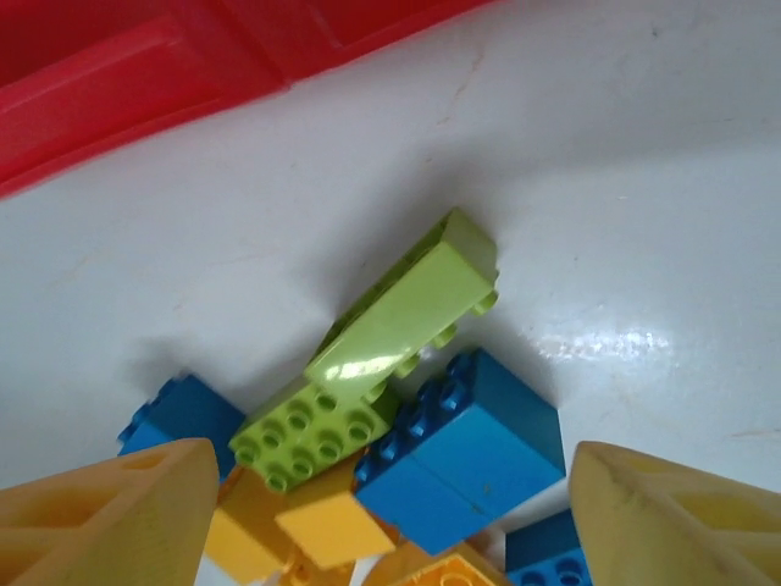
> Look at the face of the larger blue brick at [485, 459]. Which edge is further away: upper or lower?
Lower
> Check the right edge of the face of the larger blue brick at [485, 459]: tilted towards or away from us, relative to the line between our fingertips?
Towards
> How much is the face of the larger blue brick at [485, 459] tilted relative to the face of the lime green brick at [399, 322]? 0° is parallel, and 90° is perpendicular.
0°
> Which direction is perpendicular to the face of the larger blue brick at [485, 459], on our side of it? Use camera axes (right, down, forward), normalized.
(-0.22, 0.42, -0.88)
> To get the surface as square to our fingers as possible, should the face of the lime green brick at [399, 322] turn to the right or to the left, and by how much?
Turn it right by 13°
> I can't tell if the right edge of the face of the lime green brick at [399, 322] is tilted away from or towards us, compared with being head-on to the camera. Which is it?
Towards
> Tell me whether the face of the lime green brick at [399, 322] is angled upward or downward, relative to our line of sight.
Down
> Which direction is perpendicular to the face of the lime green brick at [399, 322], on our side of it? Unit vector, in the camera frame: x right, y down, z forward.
(-0.23, 0.42, -0.88)
